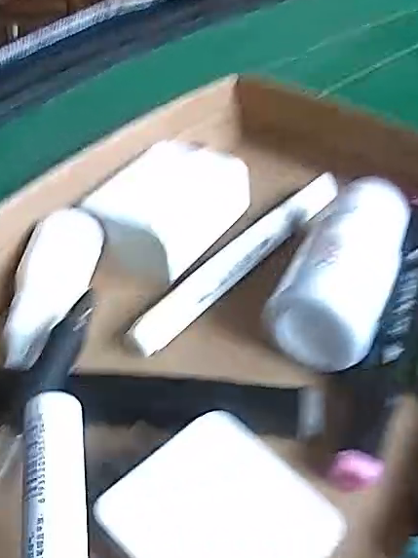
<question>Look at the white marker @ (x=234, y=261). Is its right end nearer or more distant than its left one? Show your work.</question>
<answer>Ends: right (x=335, y=177); left (x=134, y=347)
Axis, left to right (right, down, forward): [0.62, -0.53, 0.57]
Result: More distant</answer>
